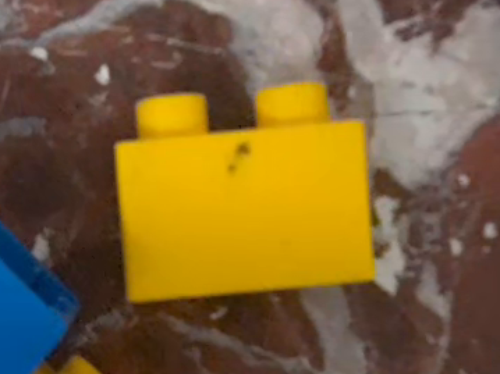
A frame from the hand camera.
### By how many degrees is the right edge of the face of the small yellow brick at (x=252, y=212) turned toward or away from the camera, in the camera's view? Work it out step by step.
Normal (right, down, forward): [0.10, -0.02, -1.00]
Result: 6° away.

